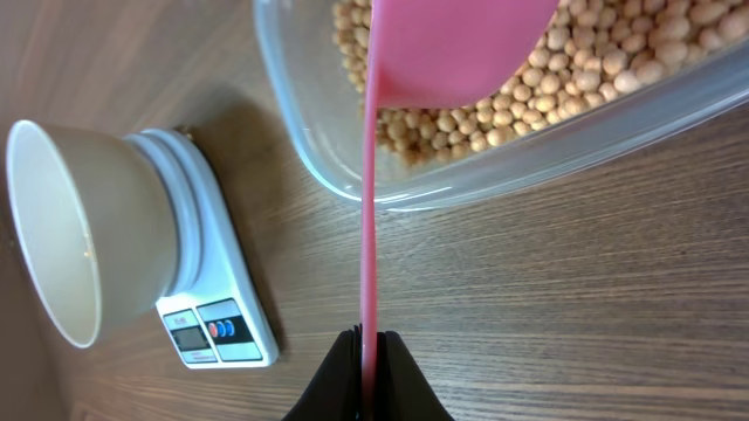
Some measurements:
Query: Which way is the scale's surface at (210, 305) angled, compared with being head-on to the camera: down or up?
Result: Down.
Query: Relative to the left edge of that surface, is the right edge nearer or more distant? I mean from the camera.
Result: Nearer.
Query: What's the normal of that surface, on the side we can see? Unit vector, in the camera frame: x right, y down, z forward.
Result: x=-0.53, y=0.30, z=-0.79
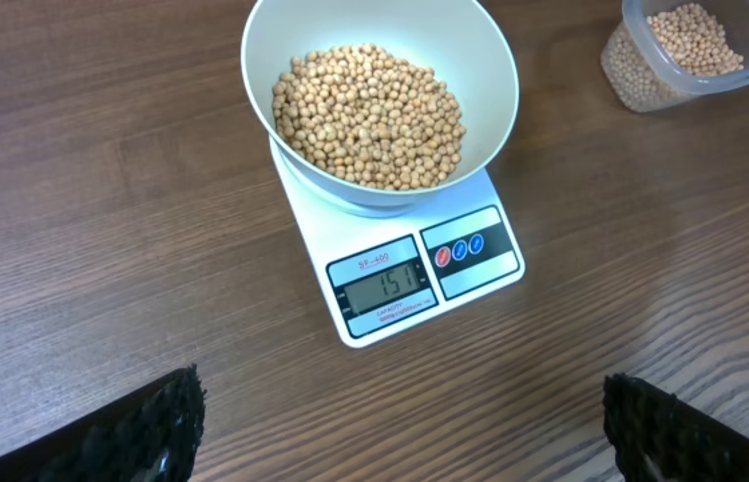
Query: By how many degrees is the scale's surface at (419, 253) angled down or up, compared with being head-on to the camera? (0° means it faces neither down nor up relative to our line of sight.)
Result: Up by 8 deg.
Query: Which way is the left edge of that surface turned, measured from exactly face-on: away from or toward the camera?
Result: Toward.
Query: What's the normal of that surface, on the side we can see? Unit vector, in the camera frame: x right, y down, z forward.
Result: x=0.17, y=-0.15, z=-0.97
